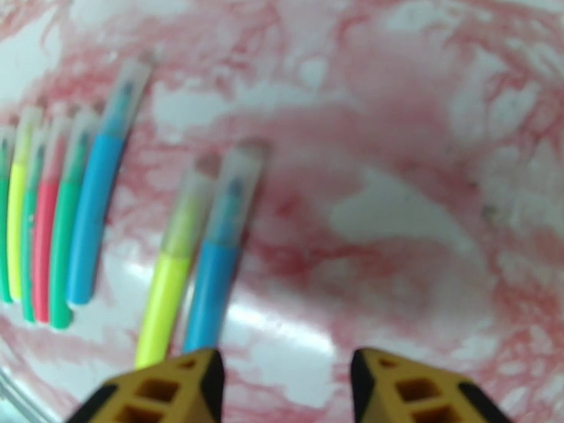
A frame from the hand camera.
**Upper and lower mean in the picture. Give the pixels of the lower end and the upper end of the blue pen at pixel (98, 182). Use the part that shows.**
(78, 307) and (140, 61)

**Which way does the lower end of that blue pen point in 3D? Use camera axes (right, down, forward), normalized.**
[-0.36, 0.92, 0.14]

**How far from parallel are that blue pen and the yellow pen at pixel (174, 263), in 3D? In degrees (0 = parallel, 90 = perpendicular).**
7 deg

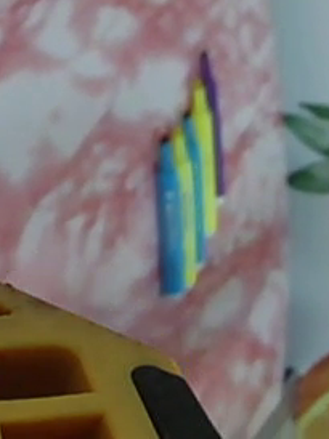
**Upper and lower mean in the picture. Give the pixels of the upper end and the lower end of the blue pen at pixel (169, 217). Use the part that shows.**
(163, 138) and (172, 296)

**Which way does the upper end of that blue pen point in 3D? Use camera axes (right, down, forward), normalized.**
[-0.10, -0.96, -0.27]

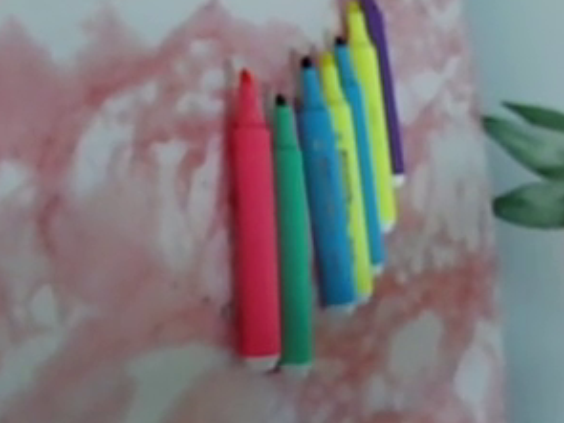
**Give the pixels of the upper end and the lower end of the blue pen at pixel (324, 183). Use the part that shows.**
(306, 60) and (339, 308)

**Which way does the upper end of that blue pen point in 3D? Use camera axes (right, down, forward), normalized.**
[-0.13, -0.98, -0.13]

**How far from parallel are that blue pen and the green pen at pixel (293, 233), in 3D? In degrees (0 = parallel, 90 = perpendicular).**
10 deg

